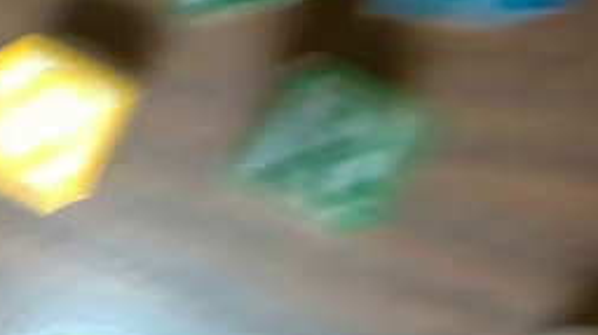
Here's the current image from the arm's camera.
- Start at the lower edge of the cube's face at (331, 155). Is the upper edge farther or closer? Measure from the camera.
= closer
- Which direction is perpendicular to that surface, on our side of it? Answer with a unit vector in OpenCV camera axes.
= (0.01, 0.19, -0.98)
